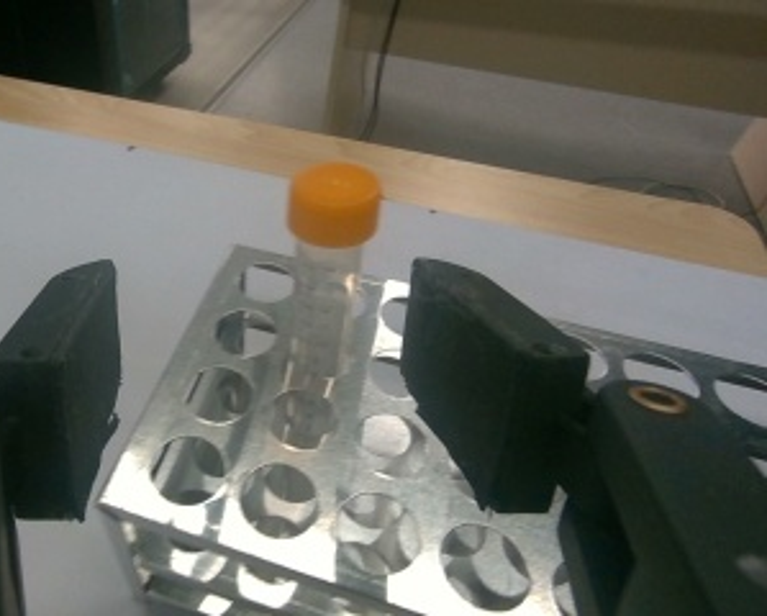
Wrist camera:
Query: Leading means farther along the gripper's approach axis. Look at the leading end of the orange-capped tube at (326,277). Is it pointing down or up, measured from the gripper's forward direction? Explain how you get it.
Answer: Ends: lower (318,389); upper (334,162)
Axis, upper to lower (right, down, forward): (-0.12, 0.72, 0.69)
Fingers: (-0.27, -0.29, 0.92)
Result: down
